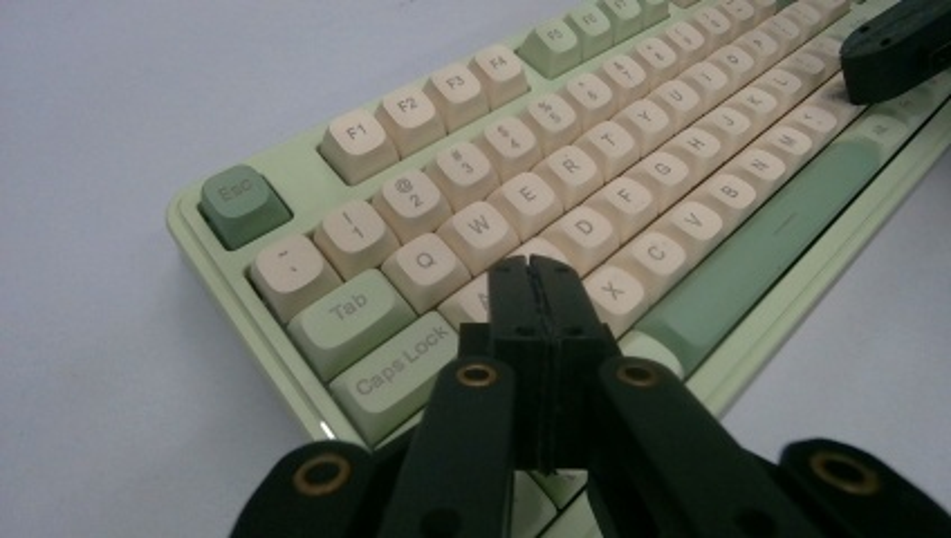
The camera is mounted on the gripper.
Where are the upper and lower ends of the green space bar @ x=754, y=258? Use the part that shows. x=869, y=141 and x=658, y=354
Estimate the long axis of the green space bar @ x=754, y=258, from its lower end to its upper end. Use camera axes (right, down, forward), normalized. [0.75, -0.53, 0.39]
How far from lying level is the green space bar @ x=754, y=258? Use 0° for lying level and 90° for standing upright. 0 deg
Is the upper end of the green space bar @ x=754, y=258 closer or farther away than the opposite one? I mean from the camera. Farther away
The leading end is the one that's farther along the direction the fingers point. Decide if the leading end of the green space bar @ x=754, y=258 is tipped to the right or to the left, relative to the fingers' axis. Right
